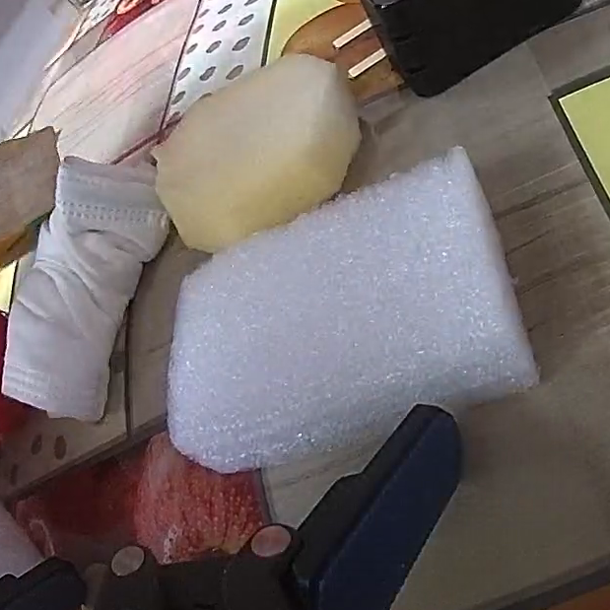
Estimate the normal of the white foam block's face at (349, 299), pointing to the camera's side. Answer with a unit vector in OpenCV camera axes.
[-0.54, -0.44, -0.72]
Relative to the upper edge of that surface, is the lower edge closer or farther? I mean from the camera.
closer
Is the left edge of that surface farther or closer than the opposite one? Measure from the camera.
farther
